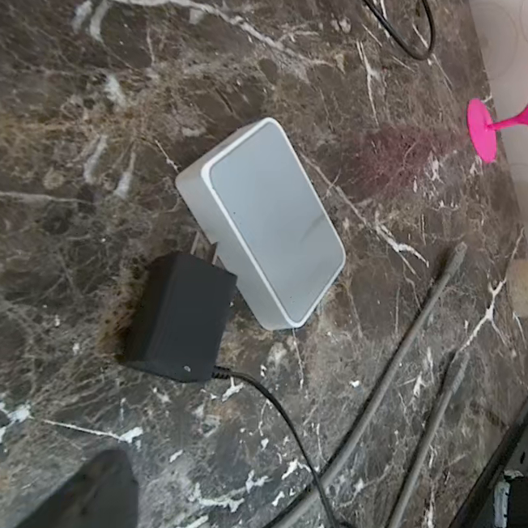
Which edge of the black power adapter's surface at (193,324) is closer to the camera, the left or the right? Left
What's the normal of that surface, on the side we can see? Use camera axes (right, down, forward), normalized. x=0.63, y=-0.13, z=-0.76
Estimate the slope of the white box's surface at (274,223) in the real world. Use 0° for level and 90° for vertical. 0 degrees
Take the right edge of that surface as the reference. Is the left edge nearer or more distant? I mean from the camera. Nearer
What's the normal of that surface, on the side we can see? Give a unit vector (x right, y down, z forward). x=0.67, y=-0.11, z=-0.73
